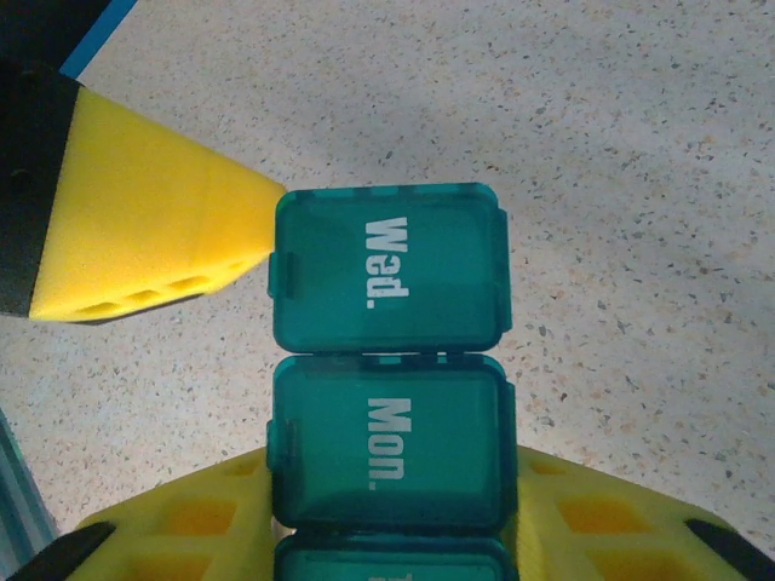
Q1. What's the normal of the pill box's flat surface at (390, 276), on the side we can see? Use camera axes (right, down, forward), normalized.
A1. [-0.13, -0.12, -0.98]

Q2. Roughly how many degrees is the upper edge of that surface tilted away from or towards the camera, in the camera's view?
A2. 8° away.

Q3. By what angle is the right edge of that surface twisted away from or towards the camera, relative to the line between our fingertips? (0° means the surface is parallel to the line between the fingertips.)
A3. 6° towards.

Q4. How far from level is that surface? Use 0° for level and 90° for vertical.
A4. 22°.

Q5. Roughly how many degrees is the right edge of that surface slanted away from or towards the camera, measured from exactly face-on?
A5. 7° towards.

